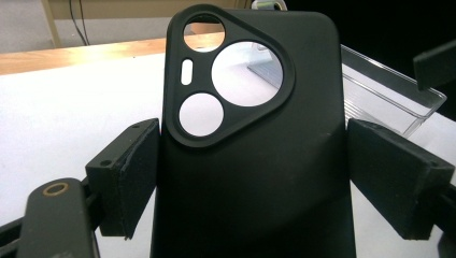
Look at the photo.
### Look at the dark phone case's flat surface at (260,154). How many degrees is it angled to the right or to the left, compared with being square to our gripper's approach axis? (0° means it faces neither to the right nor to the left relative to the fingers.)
5° left.

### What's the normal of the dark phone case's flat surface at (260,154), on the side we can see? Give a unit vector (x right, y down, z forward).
x=-0.07, y=-0.16, z=-0.98

